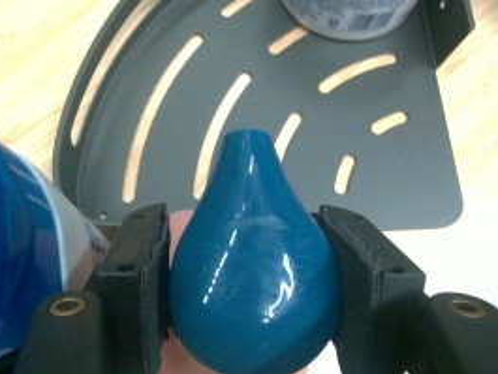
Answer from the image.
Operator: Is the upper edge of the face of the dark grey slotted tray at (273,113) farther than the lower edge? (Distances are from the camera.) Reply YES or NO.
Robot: YES
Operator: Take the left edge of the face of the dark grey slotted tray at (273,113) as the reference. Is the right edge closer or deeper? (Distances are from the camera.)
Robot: deeper
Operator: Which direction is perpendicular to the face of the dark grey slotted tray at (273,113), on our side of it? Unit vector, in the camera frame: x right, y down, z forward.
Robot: x=0.12, y=-0.32, z=-0.94
